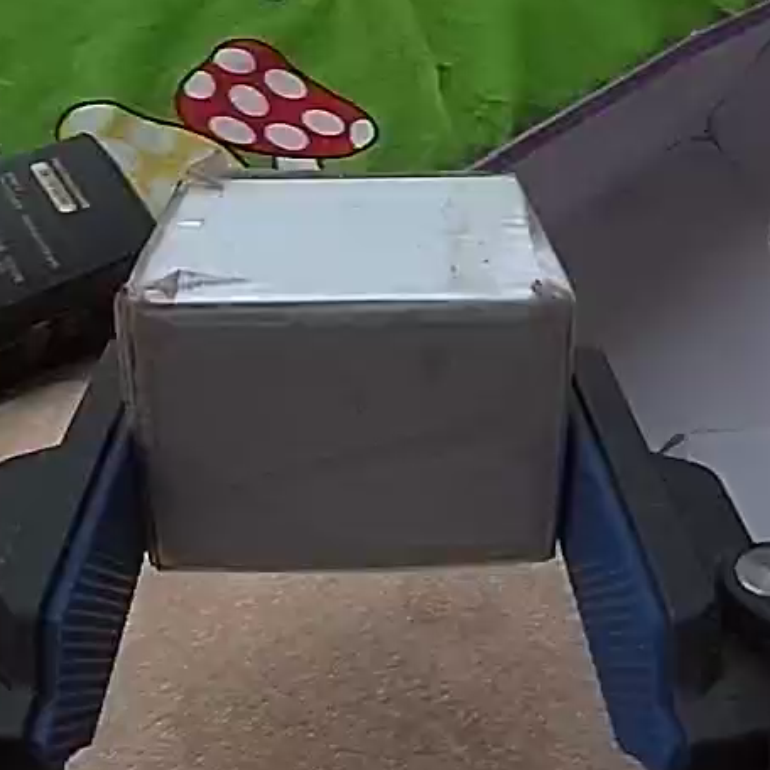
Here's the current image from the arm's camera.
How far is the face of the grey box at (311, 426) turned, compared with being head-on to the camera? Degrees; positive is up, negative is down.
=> -32
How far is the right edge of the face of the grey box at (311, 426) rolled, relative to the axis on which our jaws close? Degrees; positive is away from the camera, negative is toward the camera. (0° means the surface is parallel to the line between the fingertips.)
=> 1
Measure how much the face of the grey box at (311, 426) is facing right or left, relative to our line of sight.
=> 0°
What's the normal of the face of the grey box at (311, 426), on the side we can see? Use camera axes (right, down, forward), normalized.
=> [0.06, 0.49, -0.87]
